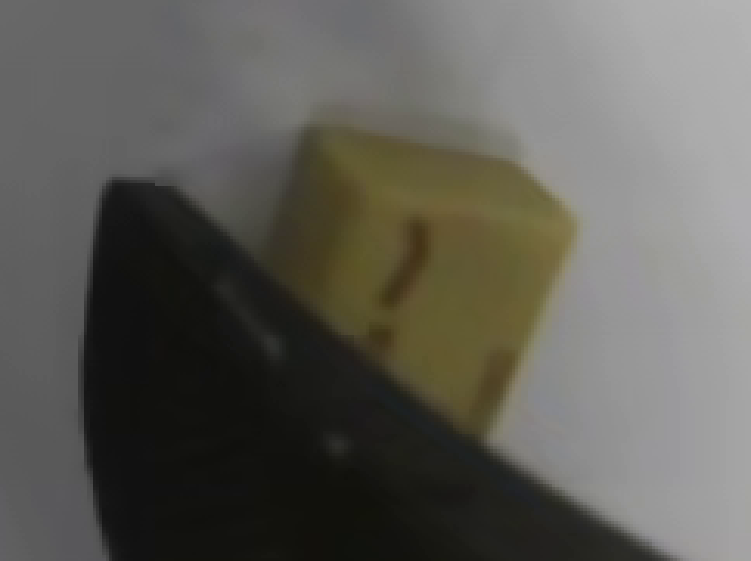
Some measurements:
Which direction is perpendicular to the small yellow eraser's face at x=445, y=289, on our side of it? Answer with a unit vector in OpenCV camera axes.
(0.30, 0.51, -0.81)

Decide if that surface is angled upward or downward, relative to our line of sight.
Down

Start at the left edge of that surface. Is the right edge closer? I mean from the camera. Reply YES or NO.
NO

